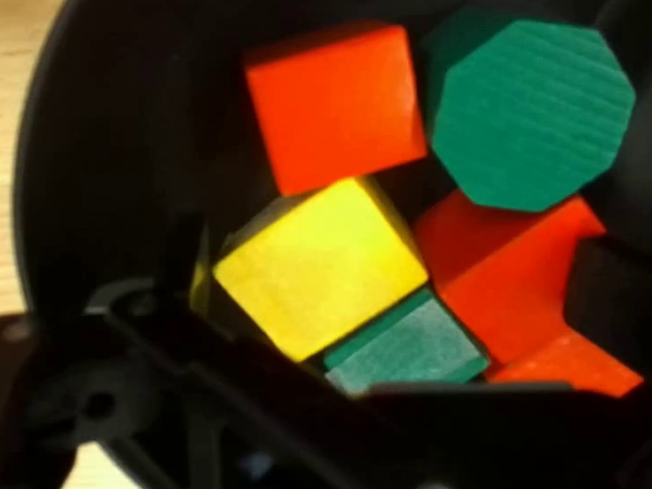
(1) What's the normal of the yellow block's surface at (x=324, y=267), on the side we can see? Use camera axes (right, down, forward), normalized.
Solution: [0.08, 0.38, -0.92]
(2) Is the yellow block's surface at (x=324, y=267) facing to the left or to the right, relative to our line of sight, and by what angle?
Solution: Right by 5 deg
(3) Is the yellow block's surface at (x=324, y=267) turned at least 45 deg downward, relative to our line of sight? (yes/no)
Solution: No
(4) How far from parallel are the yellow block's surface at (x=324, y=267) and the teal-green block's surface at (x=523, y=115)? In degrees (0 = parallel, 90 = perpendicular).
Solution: 9 deg
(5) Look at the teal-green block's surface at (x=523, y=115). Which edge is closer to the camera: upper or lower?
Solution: Upper
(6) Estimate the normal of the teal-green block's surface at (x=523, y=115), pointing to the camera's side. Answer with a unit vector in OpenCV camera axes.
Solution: [0.00, 0.50, -0.87]
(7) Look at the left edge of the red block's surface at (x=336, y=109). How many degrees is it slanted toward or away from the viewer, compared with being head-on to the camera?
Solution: Toward by 8 deg
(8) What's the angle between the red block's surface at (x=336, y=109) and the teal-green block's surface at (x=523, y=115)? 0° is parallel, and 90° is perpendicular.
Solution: 8 deg
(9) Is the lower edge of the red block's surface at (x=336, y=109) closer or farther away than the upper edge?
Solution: Farther away
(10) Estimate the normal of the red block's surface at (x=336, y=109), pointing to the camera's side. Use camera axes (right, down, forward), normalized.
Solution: [0.13, 0.43, -0.89]
